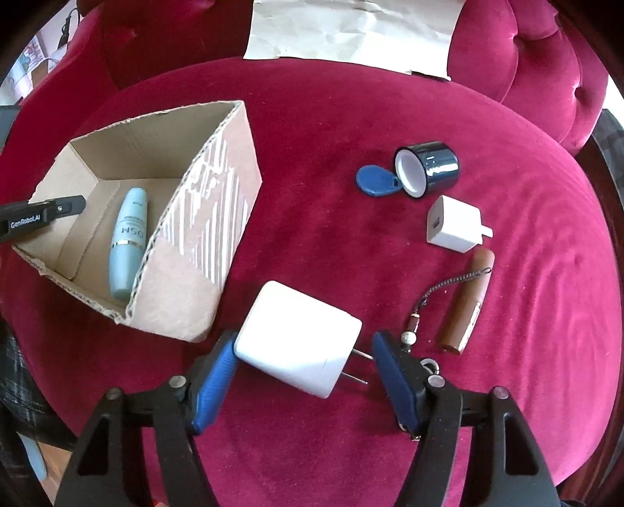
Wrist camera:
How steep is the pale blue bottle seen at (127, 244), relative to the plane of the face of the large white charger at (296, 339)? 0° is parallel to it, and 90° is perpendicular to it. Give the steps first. Ends: upper (139, 187); lower (121, 301)
Axis, lower to upper (right, down, forward): x=-0.18, y=-0.90, z=0.40
Other normal: x=0.03, y=-0.41, z=-0.91
Result: 0 deg.
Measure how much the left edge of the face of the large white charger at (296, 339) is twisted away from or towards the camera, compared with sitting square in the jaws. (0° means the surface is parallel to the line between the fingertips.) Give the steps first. Normal (right, down, forward): x=0.03, y=-0.41, z=-0.91
Line between the fingertips: x=1.00, y=0.00, z=0.02
Result: Towards by 1 deg.
